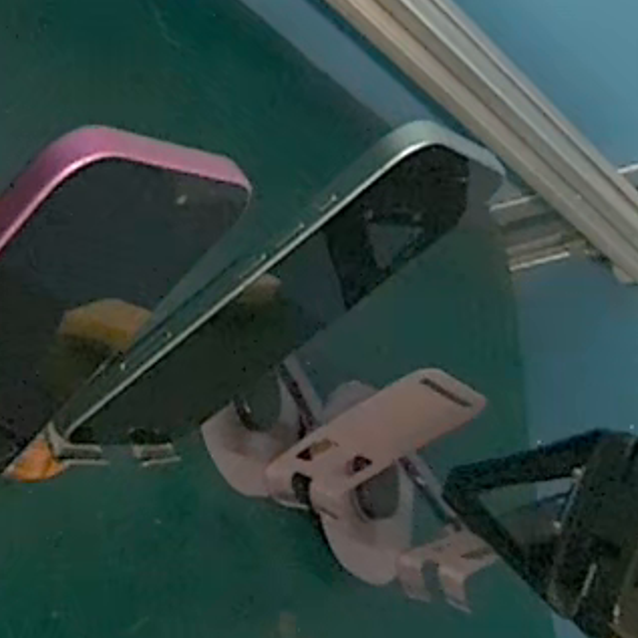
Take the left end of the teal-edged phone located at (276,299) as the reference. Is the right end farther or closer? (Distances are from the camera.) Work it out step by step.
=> Ends: right (477,139); left (76,460)
Axis, left to right (right, down, forward): x=0.76, y=-0.55, z=-0.35
Result: closer
